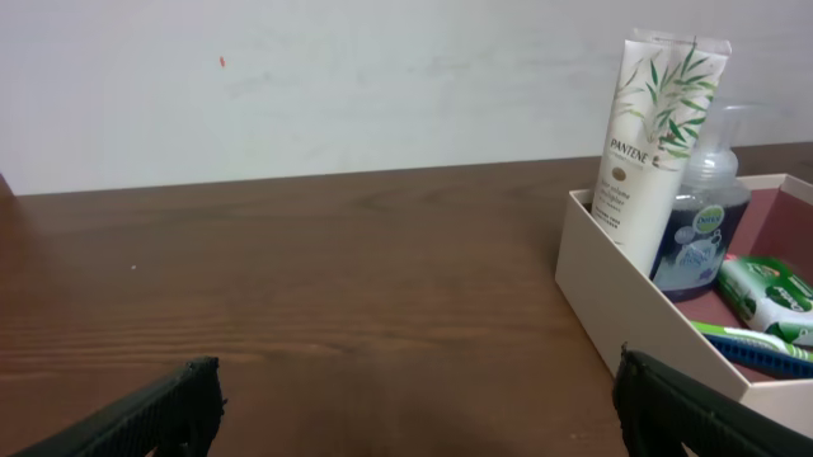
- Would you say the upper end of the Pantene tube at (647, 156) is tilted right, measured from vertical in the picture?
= yes
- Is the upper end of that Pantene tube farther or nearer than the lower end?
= nearer
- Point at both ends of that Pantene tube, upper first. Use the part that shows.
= (677, 29) and (620, 269)
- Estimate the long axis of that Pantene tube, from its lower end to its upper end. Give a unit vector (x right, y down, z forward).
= (-0.01, -0.90, -0.43)
